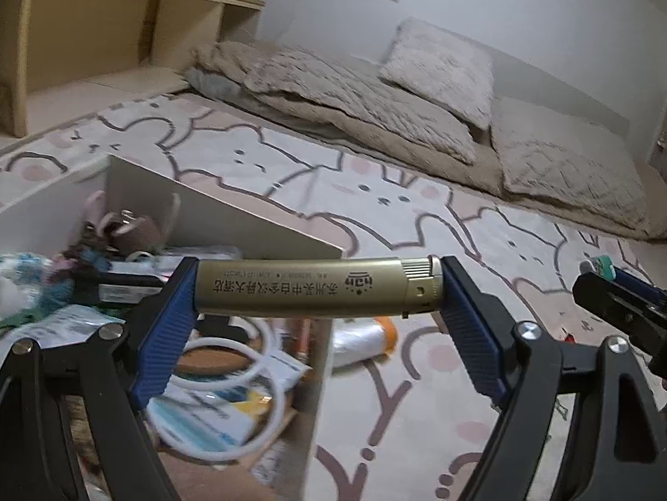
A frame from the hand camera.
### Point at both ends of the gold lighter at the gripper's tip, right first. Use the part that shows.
442,284 and 195,286

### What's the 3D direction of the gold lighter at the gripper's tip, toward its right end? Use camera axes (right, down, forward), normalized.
[1.00, -0.02, 0.01]

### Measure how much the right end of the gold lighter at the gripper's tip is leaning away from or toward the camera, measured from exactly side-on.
toward by 2 degrees

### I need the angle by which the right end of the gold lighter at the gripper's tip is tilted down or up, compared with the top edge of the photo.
0 degrees

